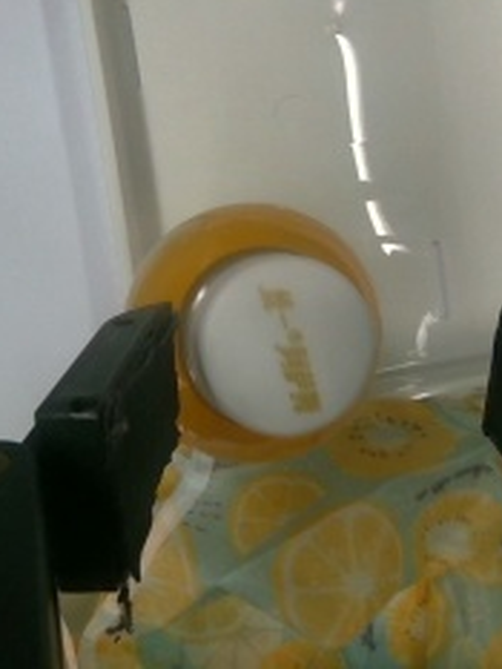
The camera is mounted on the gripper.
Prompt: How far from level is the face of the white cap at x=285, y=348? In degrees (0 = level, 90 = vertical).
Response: 5 degrees

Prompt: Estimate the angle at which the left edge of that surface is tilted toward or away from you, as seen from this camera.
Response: toward me by 7 degrees

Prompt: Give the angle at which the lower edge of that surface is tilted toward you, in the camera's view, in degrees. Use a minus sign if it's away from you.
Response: -7

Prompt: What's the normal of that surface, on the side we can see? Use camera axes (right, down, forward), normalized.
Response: [0.06, 0.11, -0.99]

